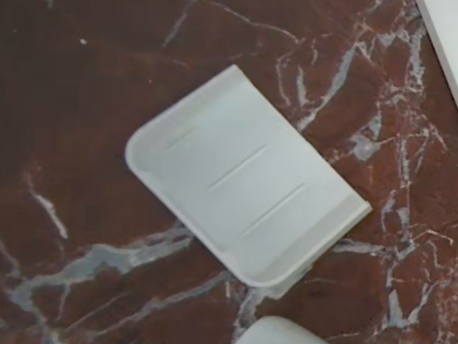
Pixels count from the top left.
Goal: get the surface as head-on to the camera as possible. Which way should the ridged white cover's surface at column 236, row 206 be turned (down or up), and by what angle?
Turn it 17° down.

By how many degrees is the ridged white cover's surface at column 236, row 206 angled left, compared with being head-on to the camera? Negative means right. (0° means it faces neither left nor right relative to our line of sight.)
3

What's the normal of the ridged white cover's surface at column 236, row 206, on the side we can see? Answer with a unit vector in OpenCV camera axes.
[-0.06, -0.33, -0.94]

